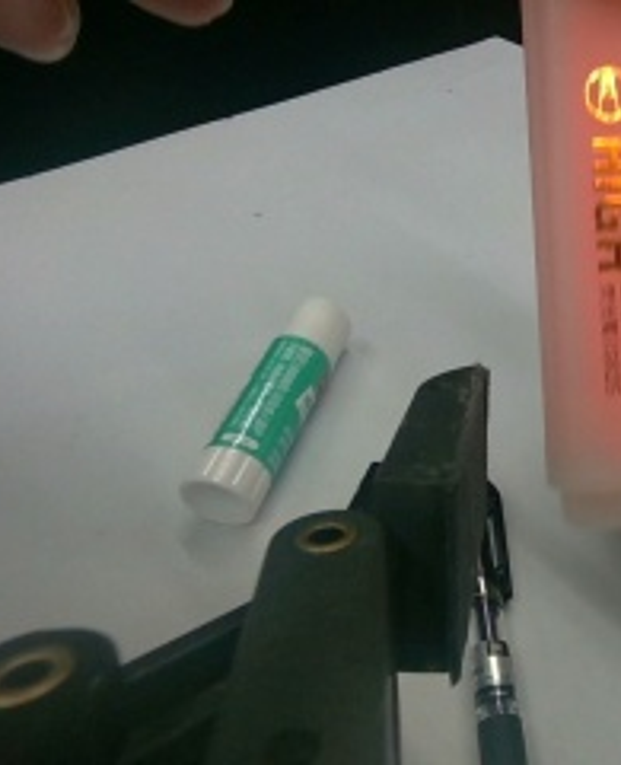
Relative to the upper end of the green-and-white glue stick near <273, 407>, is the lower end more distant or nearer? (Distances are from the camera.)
Nearer.
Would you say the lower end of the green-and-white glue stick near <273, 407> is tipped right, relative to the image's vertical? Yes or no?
No.
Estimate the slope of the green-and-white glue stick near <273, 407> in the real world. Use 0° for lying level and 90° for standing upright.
1 deg.
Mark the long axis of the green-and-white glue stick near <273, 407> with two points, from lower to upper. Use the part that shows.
<210, 519> and <333, 303>
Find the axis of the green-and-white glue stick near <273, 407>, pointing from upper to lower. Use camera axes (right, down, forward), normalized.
x=-0.36, y=0.70, z=-0.62
